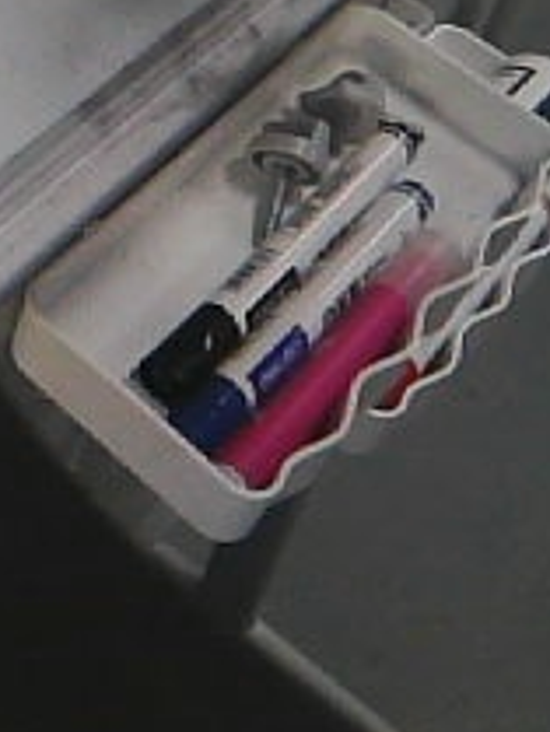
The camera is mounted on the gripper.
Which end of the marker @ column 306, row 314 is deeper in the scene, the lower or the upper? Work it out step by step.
Ends: upper column 422, row 186; lower column 191, row 443
Axis, lower to upper (right, down, forward): x=0.52, y=-0.58, z=0.63
Result: upper
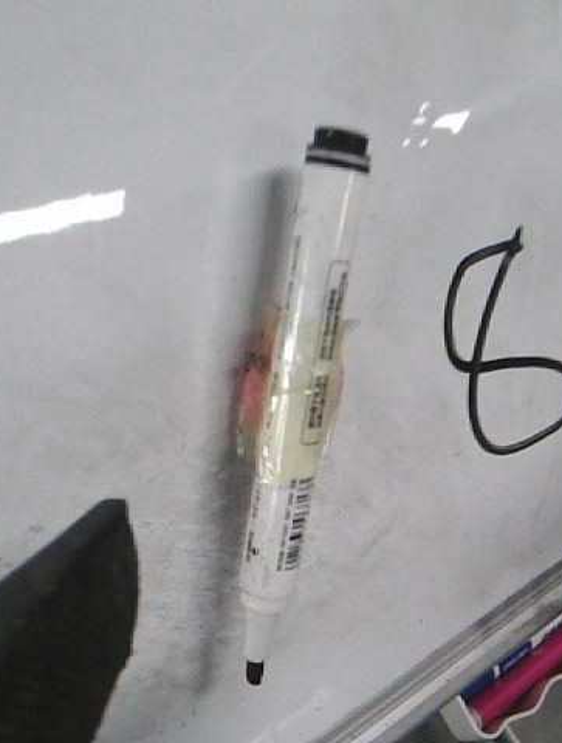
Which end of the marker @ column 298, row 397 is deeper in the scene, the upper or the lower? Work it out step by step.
Ends: upper column 340, row 129; lower column 252, row 684
Axis, lower to upper (right, down, forward): x=0.15, y=-0.97, z=-0.20
Result: lower
